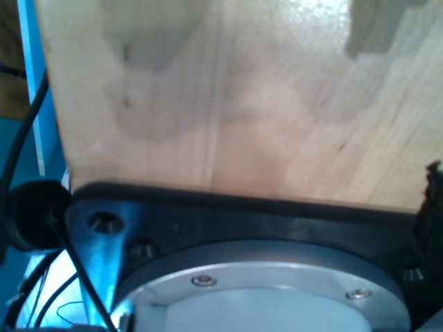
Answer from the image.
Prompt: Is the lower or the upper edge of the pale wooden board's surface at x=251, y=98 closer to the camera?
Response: the upper edge

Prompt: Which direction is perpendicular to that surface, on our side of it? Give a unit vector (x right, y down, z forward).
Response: x=-0.02, y=0.71, z=-0.70

